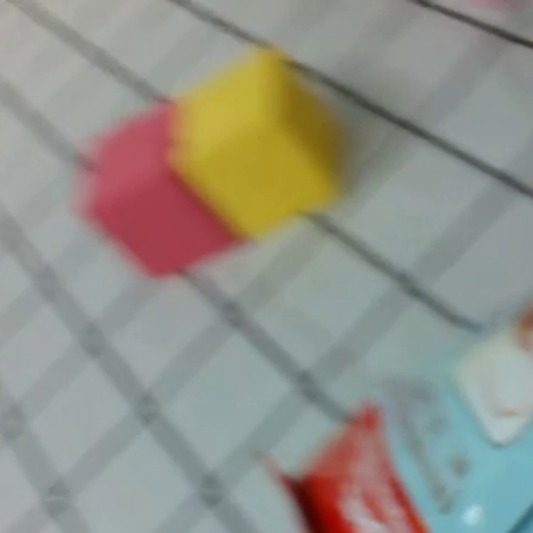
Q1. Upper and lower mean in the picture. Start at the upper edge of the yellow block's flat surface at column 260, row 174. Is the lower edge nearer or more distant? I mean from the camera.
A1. More distant.

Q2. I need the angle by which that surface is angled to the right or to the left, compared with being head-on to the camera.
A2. 0 degrees.

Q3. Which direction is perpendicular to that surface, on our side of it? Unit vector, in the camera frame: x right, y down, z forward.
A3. (0.01, 0.70, -0.71)

